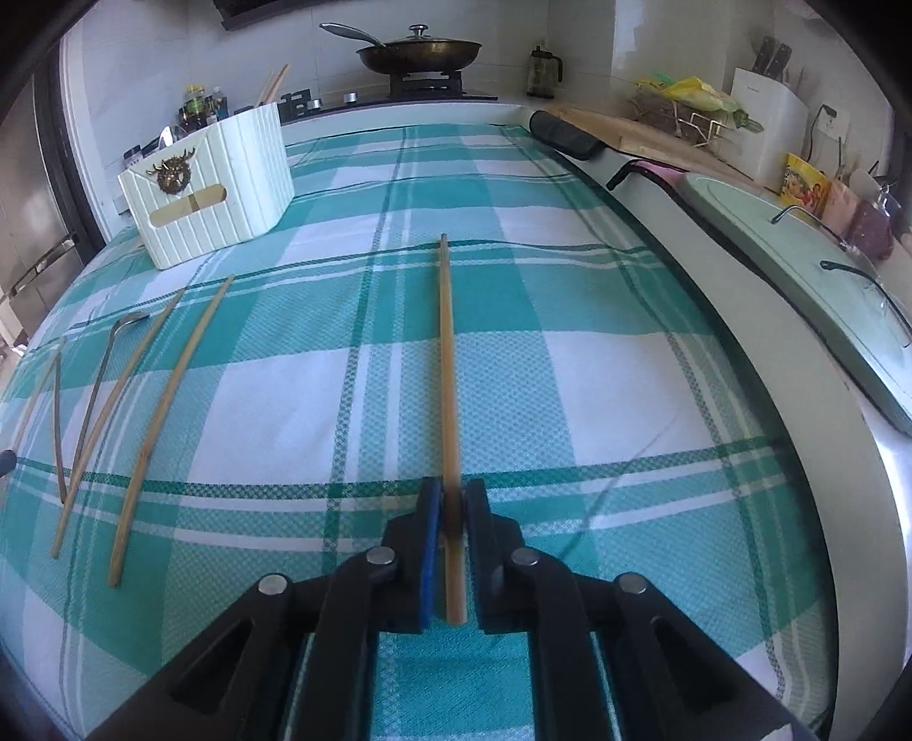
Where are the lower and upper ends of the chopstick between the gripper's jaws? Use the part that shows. x=456, y=625 and x=443, y=234
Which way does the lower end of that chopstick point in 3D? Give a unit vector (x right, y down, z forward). [0.04, 0.75, -0.66]
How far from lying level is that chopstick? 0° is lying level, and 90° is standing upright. 1°
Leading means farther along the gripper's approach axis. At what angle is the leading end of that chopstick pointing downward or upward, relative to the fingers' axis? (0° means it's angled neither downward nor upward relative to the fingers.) 38° upward
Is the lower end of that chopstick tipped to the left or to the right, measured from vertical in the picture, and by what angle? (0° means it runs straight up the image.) 2° to the right
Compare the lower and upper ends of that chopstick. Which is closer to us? the lower end
